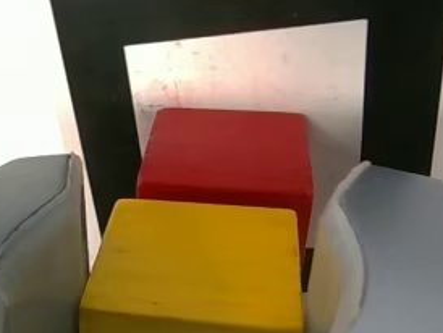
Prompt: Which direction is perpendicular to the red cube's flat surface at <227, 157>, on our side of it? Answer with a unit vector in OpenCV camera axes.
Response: x=0.04, y=-0.84, z=-0.53

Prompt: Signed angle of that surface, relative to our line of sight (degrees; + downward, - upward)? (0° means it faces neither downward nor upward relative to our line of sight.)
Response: -59

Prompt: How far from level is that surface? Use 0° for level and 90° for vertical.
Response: 88°

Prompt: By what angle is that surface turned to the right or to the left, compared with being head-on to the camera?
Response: to the right by 4°

